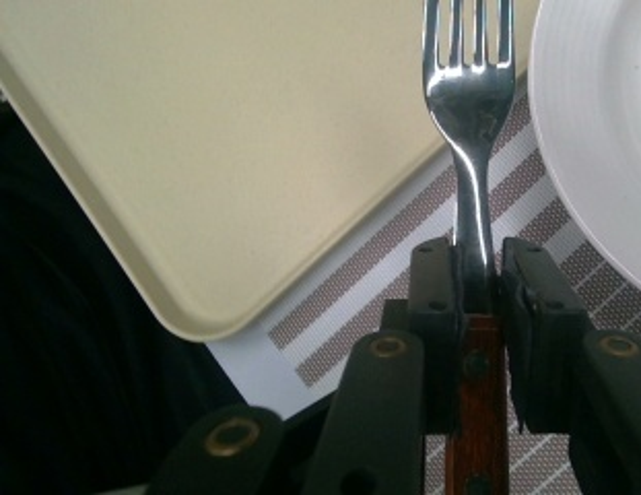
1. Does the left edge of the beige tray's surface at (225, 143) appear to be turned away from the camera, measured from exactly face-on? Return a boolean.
true
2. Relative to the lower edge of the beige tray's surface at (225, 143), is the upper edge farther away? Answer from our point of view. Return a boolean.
true
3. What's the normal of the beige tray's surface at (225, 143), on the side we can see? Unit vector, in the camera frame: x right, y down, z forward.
[-0.42, -0.11, -0.90]
